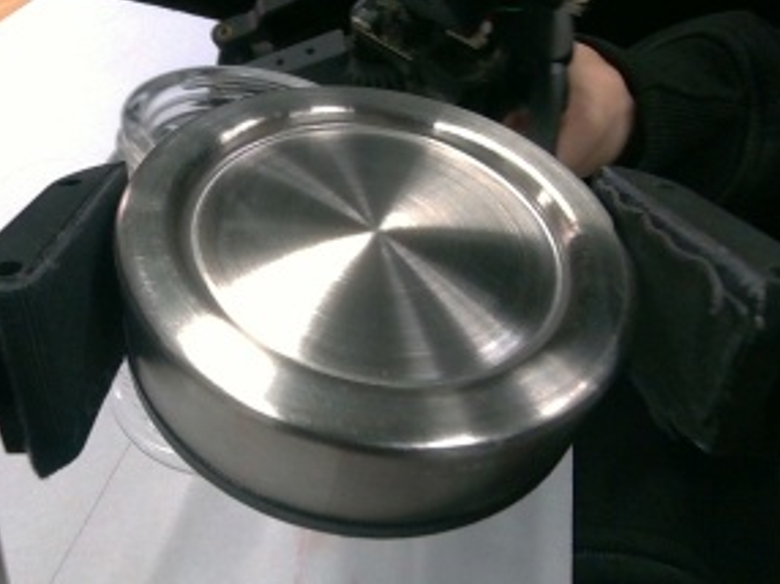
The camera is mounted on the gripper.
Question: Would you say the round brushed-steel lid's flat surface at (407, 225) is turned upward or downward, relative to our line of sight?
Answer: Up

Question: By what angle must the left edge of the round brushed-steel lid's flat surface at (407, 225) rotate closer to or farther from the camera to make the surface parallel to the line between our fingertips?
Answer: Turn it farther from the camera by 5 degrees

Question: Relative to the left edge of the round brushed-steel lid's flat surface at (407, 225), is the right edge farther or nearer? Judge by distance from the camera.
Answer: Farther

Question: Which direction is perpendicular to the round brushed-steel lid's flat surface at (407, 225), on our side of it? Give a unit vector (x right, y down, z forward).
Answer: x=0.18, y=-0.58, z=-0.79

